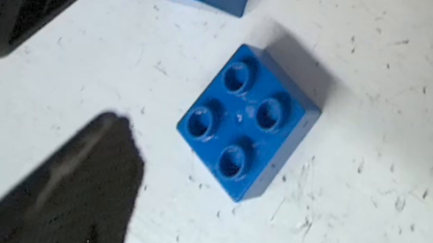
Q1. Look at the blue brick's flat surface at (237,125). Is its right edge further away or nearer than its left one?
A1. Nearer.

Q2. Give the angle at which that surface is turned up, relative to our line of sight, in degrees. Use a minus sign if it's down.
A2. 2

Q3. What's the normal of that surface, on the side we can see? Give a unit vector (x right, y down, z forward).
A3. x=-0.40, y=-0.05, z=-0.92

